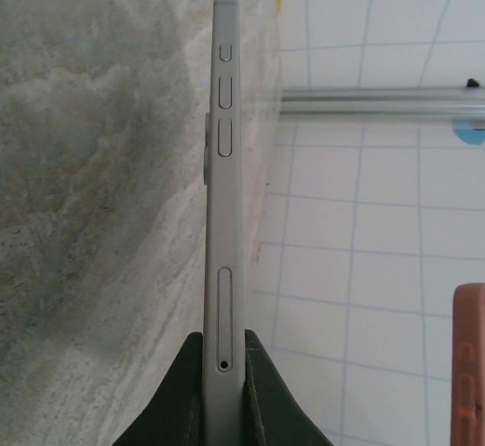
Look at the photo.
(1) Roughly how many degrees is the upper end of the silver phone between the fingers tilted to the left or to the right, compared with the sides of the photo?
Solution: 1 deg right
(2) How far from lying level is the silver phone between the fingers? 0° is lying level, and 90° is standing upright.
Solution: 9 deg
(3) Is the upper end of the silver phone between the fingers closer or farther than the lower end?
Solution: farther
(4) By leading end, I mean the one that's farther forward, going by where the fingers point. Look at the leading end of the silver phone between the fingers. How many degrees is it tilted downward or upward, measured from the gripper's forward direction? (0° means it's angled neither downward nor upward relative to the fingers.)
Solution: 41 deg up
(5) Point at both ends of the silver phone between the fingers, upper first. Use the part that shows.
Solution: (227, 0) and (222, 445)
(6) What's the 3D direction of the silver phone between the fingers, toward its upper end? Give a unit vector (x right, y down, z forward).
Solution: (-0.01, -0.93, 0.37)
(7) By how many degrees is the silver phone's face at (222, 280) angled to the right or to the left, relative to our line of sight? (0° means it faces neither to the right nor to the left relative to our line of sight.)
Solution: 6 deg right
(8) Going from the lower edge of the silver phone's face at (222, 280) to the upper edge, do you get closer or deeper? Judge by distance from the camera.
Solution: deeper
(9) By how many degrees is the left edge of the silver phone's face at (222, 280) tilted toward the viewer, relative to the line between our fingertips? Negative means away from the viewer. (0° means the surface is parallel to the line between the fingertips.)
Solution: 6
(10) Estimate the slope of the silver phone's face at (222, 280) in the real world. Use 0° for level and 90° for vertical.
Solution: 72 deg
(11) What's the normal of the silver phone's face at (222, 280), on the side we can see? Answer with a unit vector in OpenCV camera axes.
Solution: (0.15, -0.37, -0.92)
